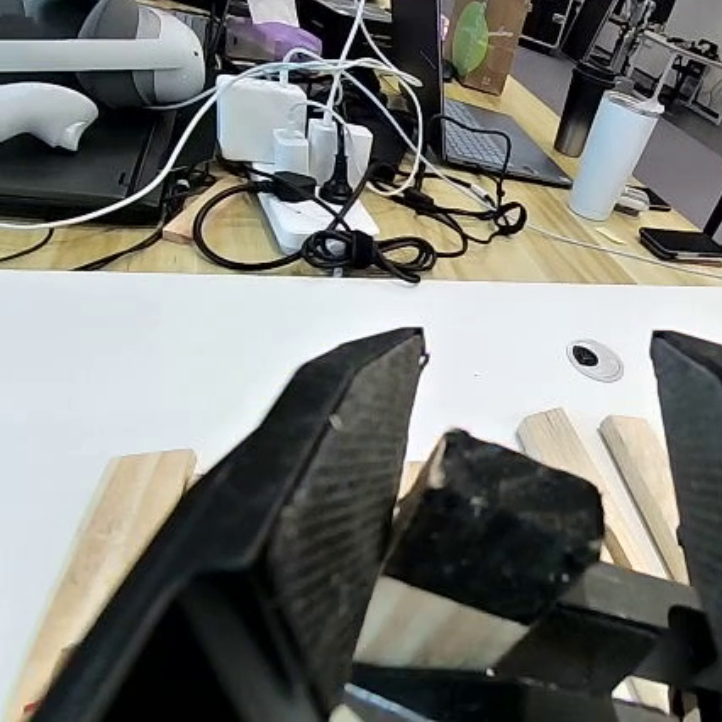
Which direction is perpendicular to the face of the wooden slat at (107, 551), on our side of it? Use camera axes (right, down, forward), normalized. (0.12, -0.73, -0.67)
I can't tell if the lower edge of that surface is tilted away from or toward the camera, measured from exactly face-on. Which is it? Toward the camera
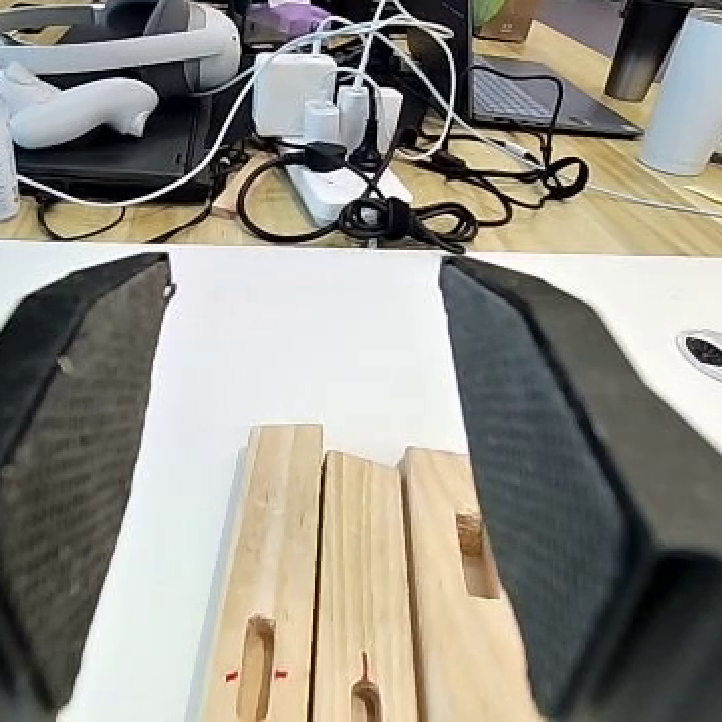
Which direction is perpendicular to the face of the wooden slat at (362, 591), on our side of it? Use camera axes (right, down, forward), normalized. (0.15, -0.73, -0.66)
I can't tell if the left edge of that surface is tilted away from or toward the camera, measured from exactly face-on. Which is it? Toward the camera
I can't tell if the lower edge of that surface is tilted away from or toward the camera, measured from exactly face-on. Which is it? Toward the camera
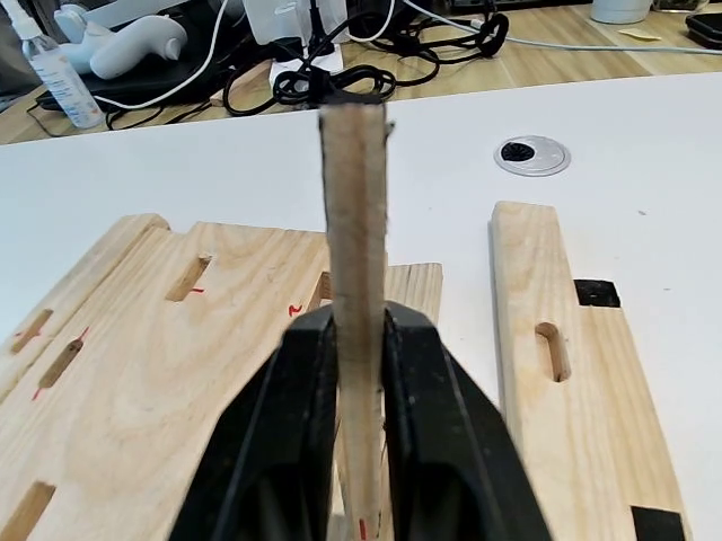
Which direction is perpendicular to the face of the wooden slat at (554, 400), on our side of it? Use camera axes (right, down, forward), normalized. (-0.07, -0.65, -0.75)
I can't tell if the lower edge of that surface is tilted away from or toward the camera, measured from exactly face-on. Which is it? Toward the camera
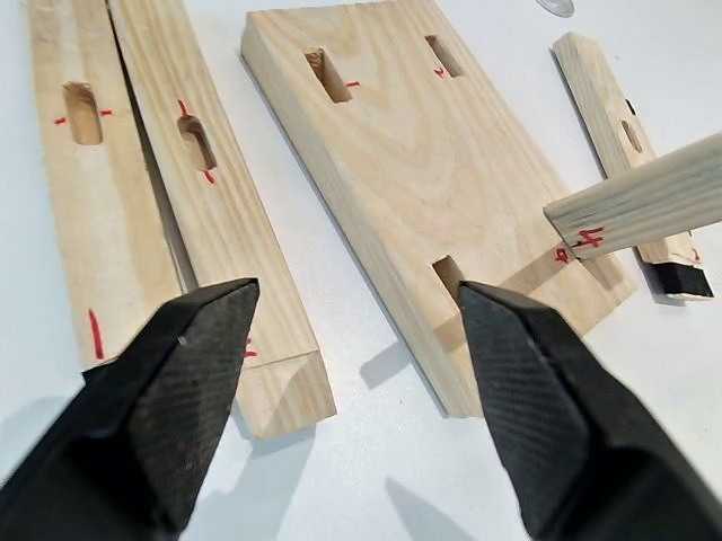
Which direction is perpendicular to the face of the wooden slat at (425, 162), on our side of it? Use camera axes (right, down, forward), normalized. (0.29, -0.35, -0.89)
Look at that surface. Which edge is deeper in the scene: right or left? The right edge
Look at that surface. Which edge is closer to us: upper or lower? The lower edge
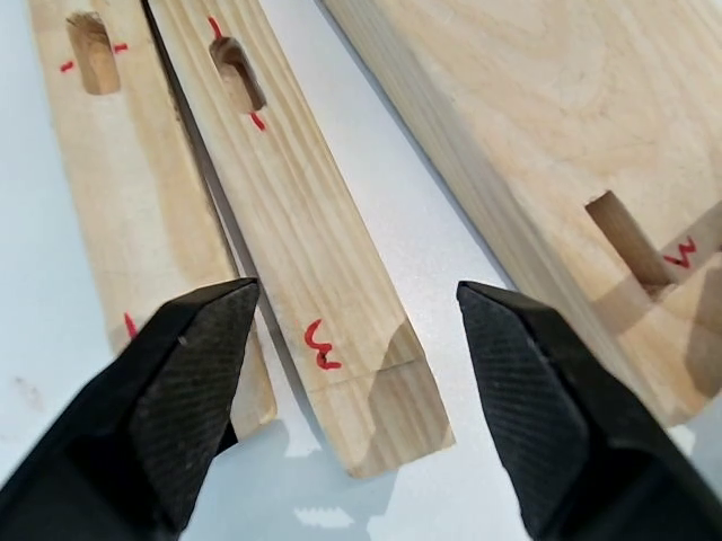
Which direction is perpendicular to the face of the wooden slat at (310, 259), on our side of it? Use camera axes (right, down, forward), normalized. (0.11, -0.23, -0.97)
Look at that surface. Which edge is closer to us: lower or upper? The lower edge
